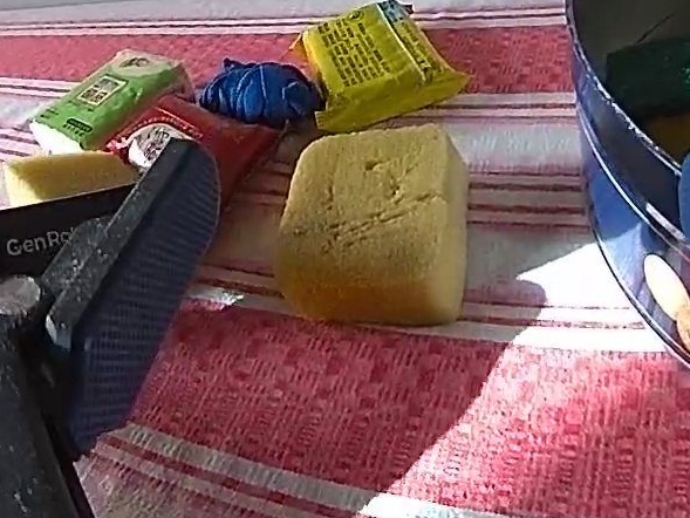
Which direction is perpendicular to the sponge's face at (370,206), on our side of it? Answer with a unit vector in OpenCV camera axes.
(-0.28, -0.57, -0.77)
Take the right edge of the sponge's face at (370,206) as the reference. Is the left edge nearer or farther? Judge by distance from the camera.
Farther
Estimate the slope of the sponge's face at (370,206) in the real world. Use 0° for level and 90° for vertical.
6 degrees
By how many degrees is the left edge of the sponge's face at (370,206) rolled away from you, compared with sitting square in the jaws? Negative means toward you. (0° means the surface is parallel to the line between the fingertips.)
11
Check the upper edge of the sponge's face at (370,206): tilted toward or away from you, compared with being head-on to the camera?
Away
